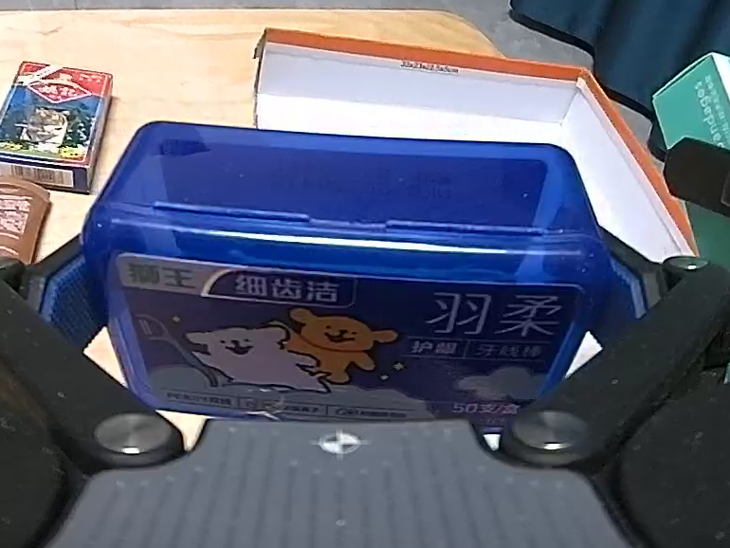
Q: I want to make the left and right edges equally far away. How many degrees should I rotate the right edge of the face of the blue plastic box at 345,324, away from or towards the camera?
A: Turn it away from the camera by 4°
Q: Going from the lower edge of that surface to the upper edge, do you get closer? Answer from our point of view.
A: Yes
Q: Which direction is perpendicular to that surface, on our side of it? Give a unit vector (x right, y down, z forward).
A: (-0.03, 0.62, -0.79)
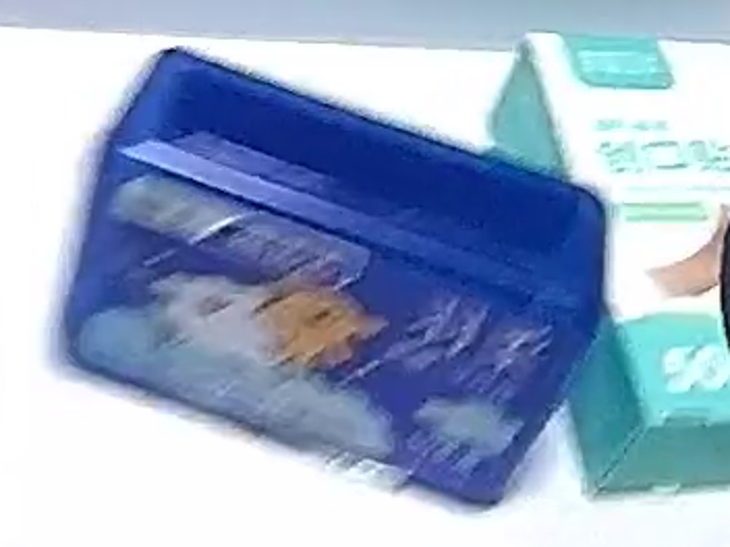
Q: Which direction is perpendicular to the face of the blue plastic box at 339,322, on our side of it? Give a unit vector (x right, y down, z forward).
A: (-0.18, 0.65, -0.74)
